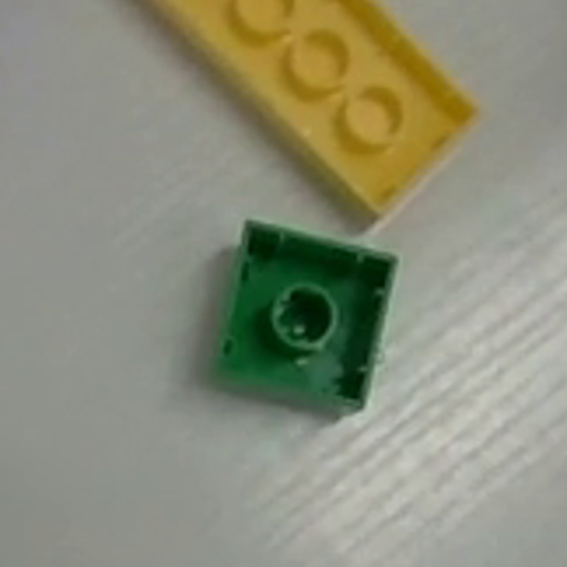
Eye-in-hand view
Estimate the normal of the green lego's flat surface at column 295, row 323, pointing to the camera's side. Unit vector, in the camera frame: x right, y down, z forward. [-0.05, -0.02, -1.00]
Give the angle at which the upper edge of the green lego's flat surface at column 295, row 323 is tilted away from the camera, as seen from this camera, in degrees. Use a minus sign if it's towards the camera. 0
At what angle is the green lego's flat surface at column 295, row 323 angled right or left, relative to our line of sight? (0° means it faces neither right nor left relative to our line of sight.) 2 degrees left
